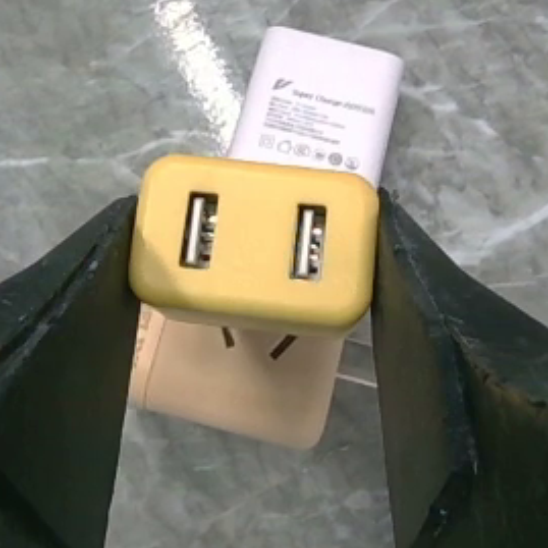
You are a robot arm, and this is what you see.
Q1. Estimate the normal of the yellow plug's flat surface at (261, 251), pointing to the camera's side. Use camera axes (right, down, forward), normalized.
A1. x=-0.03, y=-0.12, z=-0.99

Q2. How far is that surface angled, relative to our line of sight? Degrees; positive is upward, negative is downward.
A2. 9

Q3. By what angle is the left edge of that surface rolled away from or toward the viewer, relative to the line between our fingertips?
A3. 1° away.

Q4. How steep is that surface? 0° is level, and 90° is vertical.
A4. 2°.

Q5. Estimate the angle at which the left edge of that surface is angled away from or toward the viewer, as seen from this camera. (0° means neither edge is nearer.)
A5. 3° away.

